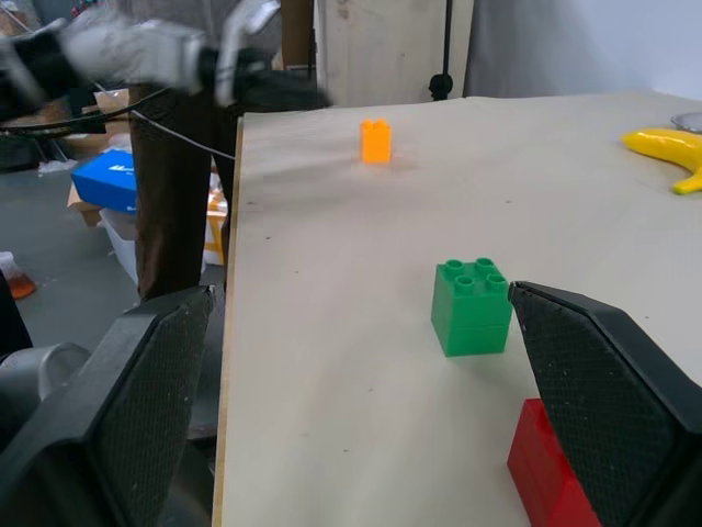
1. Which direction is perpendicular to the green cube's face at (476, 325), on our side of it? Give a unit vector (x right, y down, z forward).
(0.05, 0.47, -0.88)
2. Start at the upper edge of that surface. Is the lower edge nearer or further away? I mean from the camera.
Further away
